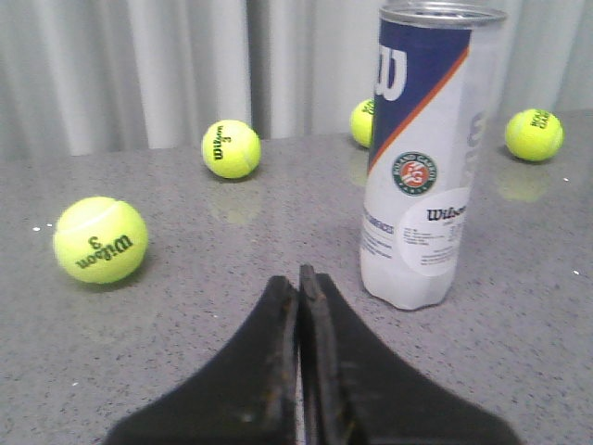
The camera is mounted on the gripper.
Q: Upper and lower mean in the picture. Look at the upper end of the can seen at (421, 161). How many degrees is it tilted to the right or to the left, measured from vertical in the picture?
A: 9 deg to the right.
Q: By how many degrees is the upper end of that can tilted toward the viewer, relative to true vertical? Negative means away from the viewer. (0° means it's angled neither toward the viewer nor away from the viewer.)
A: -1
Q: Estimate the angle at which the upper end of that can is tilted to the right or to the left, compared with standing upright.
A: 0 deg.
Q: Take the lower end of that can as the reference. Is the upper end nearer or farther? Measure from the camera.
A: Nearer.
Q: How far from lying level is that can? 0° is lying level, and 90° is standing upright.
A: 89 deg.
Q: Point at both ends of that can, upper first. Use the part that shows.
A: (446, 1) and (400, 308)
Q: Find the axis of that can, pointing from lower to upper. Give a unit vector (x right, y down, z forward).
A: (0.01, -0.87, -0.50)
